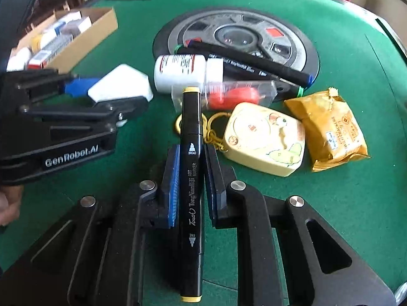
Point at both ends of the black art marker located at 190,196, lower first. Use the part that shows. 190,302 and 190,87
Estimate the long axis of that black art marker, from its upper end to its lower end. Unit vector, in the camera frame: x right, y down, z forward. x=0.03, y=0.94, z=-0.34
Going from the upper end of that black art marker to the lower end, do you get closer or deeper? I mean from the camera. Closer
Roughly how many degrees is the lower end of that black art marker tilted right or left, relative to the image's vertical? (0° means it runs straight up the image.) 0 degrees
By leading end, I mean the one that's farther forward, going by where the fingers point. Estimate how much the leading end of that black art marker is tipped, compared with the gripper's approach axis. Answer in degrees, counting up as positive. 41
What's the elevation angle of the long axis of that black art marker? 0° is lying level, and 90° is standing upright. 6 degrees
